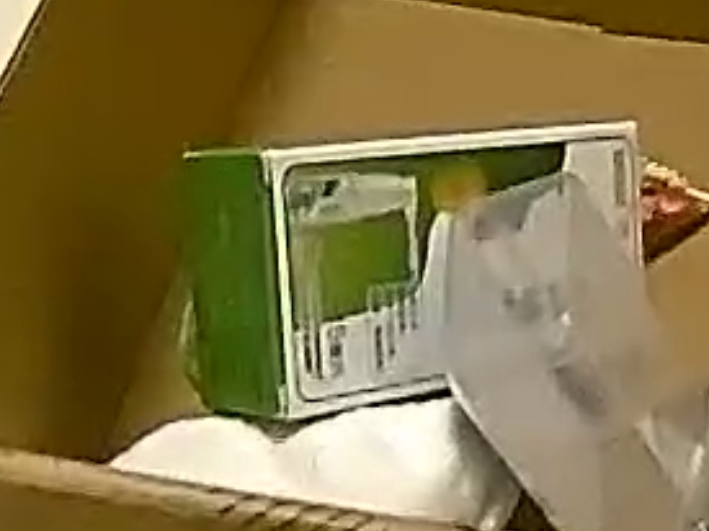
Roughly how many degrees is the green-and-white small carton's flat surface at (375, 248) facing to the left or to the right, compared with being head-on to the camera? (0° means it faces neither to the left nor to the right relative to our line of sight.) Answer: Right by 38°
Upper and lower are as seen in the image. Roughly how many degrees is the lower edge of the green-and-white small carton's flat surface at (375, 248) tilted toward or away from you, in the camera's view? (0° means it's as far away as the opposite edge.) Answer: Toward by 3°
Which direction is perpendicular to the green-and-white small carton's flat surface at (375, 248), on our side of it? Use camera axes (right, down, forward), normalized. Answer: [0.61, -0.03, -0.79]
